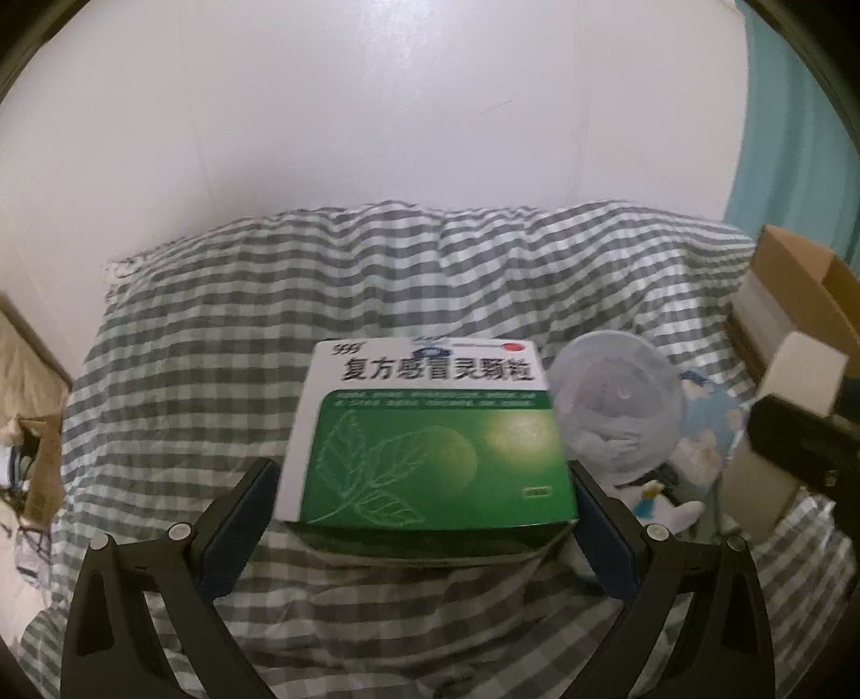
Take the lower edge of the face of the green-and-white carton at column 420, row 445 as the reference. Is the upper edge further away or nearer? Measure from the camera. Further away
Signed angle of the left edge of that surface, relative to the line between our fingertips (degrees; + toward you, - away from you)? -2
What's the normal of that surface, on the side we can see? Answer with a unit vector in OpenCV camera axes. (0.01, -0.70, -0.72)
